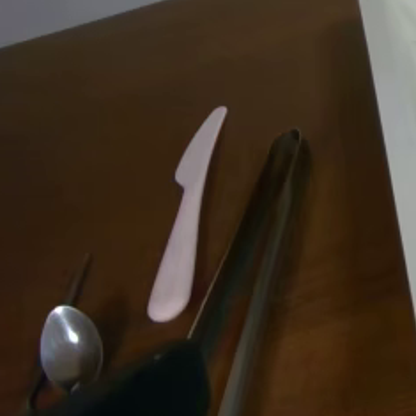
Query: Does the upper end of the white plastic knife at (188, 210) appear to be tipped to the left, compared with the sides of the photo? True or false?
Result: False
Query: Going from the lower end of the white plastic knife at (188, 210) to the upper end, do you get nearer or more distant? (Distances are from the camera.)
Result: More distant
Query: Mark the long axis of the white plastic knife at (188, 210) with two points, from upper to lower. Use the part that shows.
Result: (209, 103) and (166, 322)
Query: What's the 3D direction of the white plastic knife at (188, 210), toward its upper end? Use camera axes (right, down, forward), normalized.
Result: (0.10, -0.71, 0.70)
